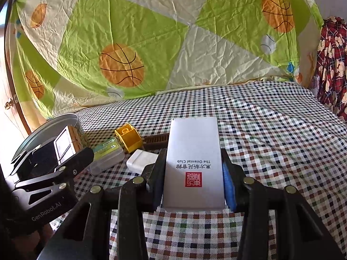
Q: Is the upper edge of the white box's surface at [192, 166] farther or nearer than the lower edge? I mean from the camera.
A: Farther
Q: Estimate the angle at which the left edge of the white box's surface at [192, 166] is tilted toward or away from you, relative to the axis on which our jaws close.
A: 2° away
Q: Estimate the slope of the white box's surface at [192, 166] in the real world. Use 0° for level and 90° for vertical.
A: 19°
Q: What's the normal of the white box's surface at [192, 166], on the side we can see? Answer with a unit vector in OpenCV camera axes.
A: (-0.13, -0.59, -0.80)
